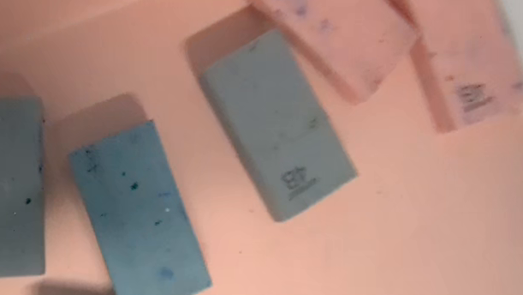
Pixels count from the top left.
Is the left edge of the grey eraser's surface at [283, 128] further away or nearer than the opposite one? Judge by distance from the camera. nearer
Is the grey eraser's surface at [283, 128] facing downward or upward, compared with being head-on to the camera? upward
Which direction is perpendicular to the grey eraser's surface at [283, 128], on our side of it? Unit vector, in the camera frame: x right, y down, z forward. [0.32, -0.12, -0.94]
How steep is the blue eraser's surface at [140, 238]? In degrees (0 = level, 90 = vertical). 3°
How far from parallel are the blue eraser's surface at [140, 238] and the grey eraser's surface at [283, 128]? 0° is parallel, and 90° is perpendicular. 6°
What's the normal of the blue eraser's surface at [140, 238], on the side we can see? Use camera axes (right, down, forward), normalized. [0.25, -0.04, -0.97]
